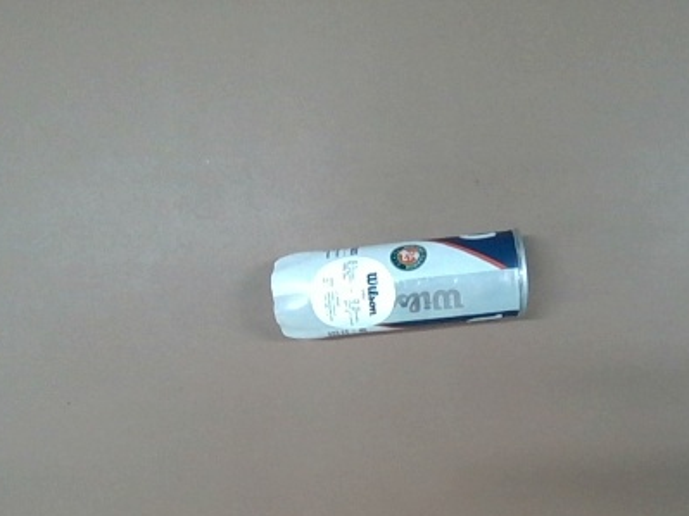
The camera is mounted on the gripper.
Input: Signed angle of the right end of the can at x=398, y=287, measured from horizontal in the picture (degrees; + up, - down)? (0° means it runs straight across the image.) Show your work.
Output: Ends: right x=526, y=270; left x=273, y=304
Result: 8
